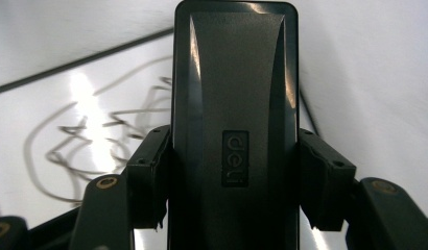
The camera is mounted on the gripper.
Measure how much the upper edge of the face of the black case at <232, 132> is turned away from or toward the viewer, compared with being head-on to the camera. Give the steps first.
Normal (right, down, forward): (0.03, -0.04, -1.00)
Result: 0 degrees.

